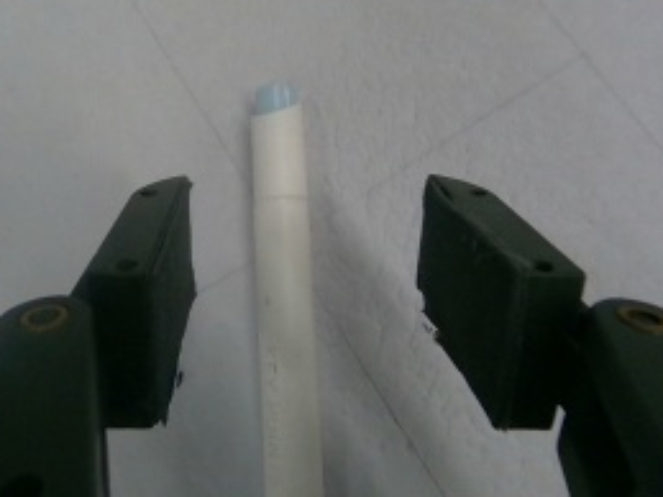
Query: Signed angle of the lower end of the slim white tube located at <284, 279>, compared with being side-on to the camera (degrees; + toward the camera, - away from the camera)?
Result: 2
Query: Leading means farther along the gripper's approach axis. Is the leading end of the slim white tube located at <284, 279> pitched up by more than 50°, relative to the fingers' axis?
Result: Yes
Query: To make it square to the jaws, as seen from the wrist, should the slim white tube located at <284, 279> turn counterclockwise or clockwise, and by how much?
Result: Turn it clockwise by 3°
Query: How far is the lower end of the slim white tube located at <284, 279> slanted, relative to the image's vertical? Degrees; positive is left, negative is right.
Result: -3
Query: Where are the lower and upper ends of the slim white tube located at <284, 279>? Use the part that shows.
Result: <294, 496> and <274, 85>
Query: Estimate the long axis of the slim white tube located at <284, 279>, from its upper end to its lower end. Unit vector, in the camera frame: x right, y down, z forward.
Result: [0.06, 1.00, -0.08]
